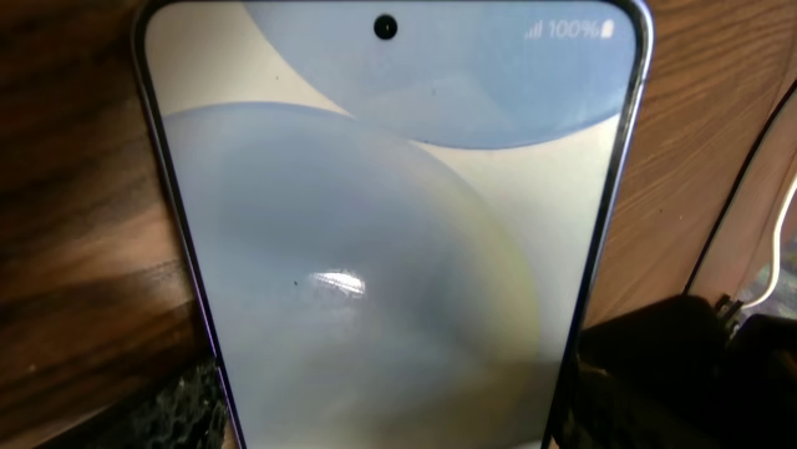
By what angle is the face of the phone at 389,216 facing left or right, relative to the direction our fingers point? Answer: 0 degrees
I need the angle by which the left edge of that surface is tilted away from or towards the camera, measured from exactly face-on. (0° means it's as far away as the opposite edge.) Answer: 2 degrees away from the camera
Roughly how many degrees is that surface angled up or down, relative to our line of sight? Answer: 23 degrees down
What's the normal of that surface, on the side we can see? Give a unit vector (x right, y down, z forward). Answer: (-0.01, 0.41, -0.91)
